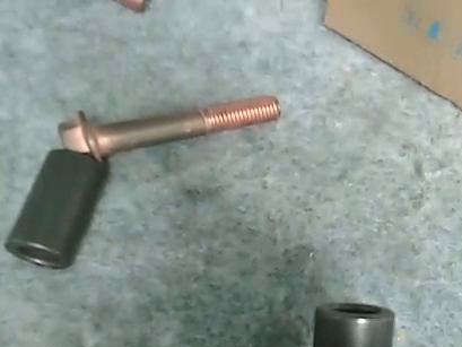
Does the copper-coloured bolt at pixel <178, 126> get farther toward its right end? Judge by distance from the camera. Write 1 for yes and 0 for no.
1
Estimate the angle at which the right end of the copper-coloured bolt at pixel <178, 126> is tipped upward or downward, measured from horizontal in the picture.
Up by 11 deg
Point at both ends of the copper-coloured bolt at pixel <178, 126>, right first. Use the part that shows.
<280, 106> and <64, 149>
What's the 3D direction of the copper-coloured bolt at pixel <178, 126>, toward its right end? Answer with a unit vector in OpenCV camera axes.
[0.93, -0.26, 0.27]
